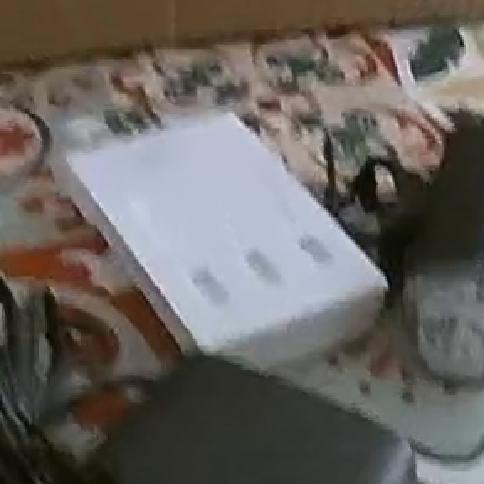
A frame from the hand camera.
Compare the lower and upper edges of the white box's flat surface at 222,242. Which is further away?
upper
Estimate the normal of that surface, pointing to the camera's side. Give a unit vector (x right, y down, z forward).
[0.07, -0.74, -0.67]
